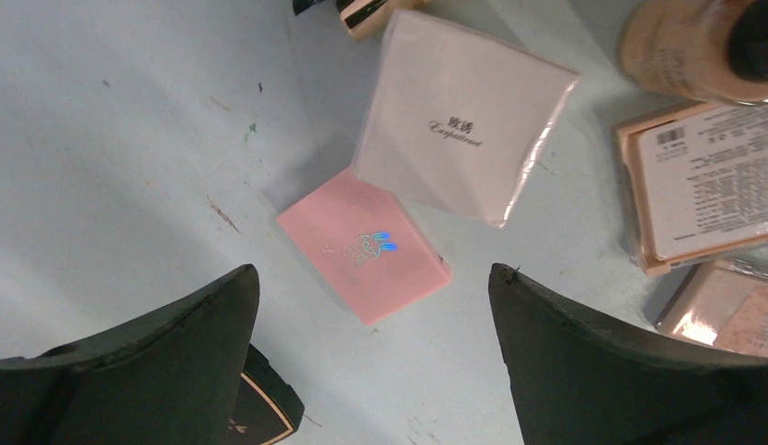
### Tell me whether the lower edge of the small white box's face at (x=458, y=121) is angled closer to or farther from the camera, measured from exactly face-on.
Farther

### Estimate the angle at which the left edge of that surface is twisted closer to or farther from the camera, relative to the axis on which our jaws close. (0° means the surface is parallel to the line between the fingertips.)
6 degrees farther

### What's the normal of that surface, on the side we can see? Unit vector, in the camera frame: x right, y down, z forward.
(-0.10, 0.40, -0.91)

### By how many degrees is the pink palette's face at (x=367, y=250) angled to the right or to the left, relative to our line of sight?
8 degrees left

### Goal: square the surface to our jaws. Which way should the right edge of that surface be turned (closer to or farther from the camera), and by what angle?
Turn it 6 degrees farther from the camera

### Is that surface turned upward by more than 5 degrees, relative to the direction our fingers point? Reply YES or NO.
YES

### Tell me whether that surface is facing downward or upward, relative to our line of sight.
Down

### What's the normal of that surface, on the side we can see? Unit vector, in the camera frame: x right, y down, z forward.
(-0.09, 0.40, -0.91)

